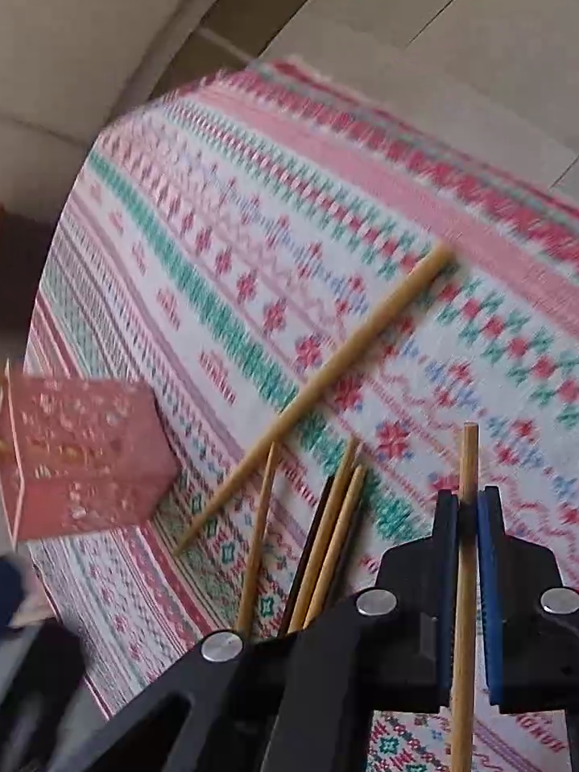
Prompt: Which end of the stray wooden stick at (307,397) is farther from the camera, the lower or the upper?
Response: The lower end

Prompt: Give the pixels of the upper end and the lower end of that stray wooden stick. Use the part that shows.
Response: (451,247) and (175,554)

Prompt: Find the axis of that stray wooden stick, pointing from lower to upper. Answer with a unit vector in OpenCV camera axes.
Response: x=0.56, y=-0.63, z=-0.54

